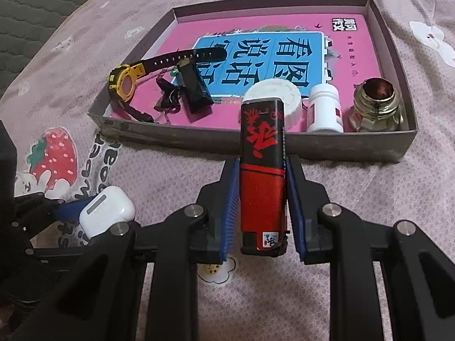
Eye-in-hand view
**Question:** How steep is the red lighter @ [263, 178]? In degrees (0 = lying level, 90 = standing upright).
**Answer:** 17°

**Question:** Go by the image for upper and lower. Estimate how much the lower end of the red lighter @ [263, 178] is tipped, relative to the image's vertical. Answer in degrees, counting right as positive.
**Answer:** 1

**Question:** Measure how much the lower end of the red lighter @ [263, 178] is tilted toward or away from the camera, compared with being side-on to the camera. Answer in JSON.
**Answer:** {"direction": "toward", "degrees": 4}

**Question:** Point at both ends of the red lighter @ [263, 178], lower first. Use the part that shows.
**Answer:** [264, 256] and [262, 98]

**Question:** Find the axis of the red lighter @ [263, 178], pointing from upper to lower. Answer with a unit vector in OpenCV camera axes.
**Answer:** [-0.02, 1.00, -0.09]

